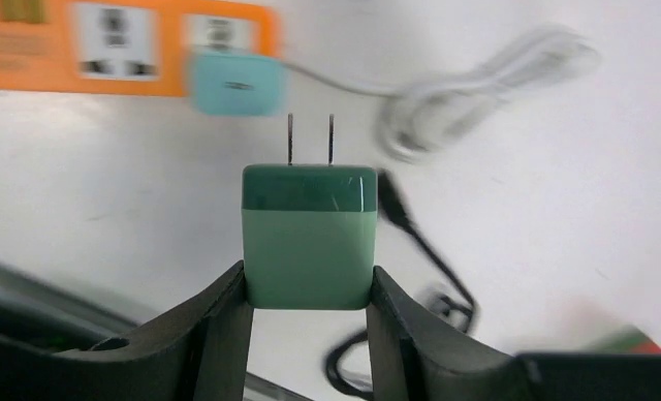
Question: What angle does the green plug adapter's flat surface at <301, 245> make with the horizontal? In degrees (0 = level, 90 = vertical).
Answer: 26°.

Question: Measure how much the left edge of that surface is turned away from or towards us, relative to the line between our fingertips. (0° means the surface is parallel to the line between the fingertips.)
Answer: Away by 1°.

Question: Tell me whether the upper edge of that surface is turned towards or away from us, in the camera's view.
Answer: Towards.

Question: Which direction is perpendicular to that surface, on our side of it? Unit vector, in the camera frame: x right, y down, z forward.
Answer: (-0.02, 0.18, -0.98)

